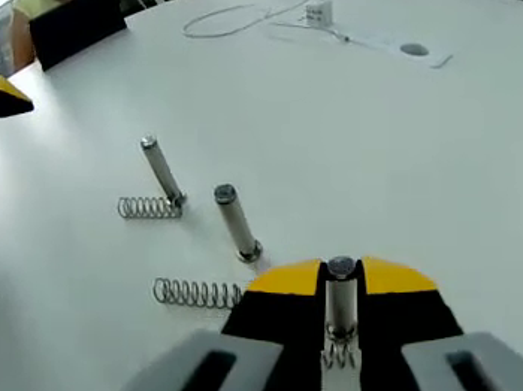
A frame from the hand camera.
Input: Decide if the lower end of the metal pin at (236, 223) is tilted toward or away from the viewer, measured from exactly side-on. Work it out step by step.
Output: Ends: lower (253, 261); upper (221, 184)
Axis, upper to lower (right, down, forward): [0.17, 0.64, 0.75]
Result: Away
